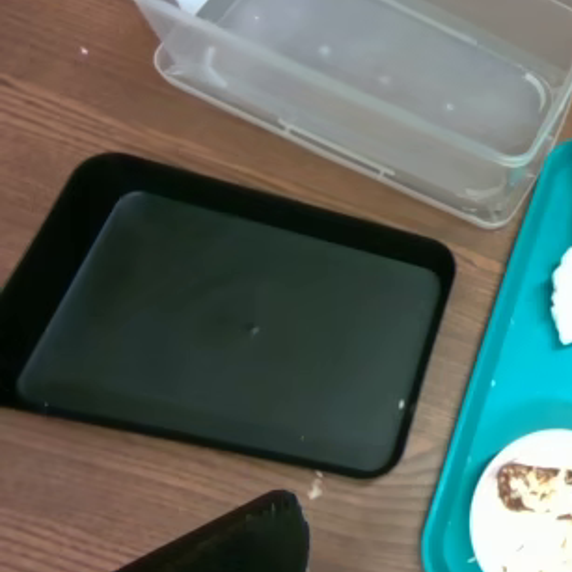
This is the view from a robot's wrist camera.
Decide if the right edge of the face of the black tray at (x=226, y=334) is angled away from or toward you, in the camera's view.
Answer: Toward
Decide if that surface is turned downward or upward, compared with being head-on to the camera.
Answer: Up
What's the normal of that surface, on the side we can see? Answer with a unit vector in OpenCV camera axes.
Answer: (-0.18, -0.35, -0.92)
